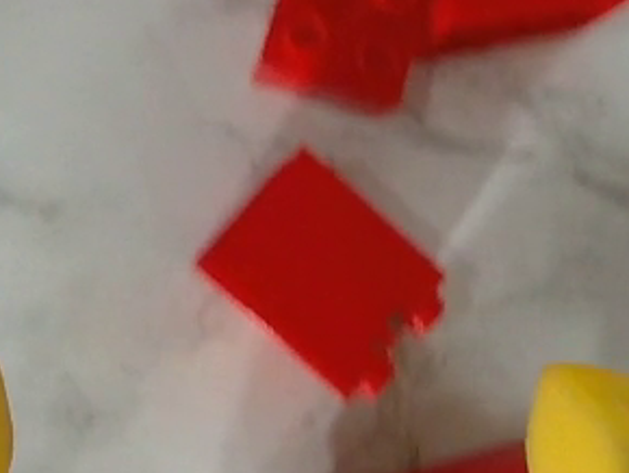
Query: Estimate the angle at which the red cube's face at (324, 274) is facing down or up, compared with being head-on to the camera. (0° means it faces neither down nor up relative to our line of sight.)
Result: 1 degree up
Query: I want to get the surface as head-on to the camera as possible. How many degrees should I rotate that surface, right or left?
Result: Turn it 11 degrees left
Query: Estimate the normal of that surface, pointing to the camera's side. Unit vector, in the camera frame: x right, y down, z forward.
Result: (0.19, -0.06, -0.98)
